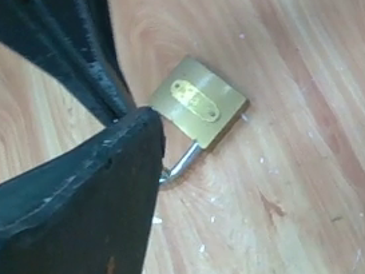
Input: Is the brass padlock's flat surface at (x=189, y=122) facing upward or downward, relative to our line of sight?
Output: Upward.
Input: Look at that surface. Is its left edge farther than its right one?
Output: Yes.
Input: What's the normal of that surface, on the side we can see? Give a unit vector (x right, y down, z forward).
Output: [-0.33, -0.16, -0.93]
